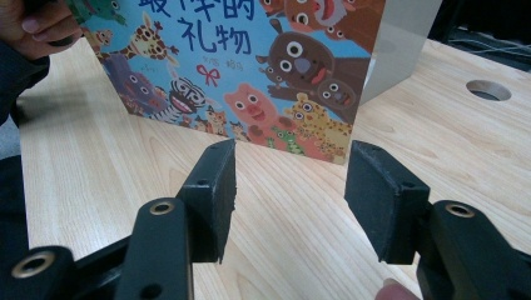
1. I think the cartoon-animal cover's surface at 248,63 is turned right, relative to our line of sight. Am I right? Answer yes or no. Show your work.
Normal (right, down, forward): x=-0.35, y=0.72, z=-0.60
Result: No
